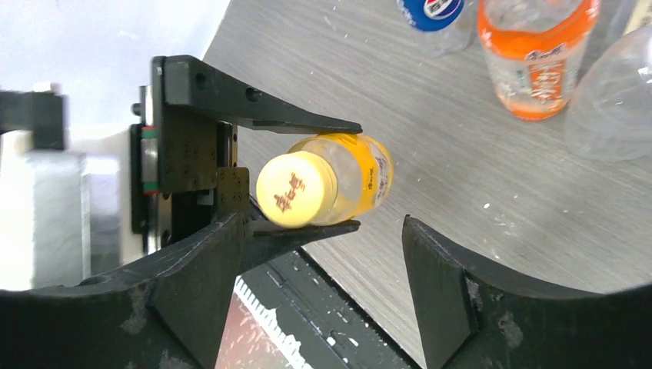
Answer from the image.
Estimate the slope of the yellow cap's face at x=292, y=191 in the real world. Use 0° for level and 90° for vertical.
18 degrees.
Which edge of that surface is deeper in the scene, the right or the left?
The left edge.
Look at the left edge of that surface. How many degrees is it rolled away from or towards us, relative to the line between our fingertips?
19 degrees away from us.
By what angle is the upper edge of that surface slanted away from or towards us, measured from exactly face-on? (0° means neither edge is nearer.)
7 degrees towards us.
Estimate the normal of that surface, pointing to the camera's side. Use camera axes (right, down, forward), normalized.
x=-0.33, y=0.09, z=-0.94
